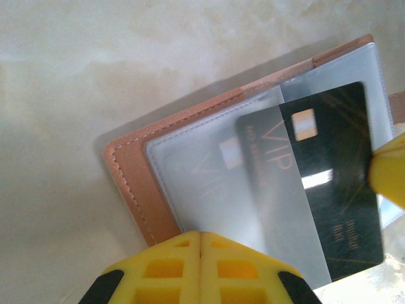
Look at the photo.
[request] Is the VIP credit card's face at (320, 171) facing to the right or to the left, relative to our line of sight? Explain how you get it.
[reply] Normal (right, down, forward): (0.13, 0.18, -0.98)
Result: Right
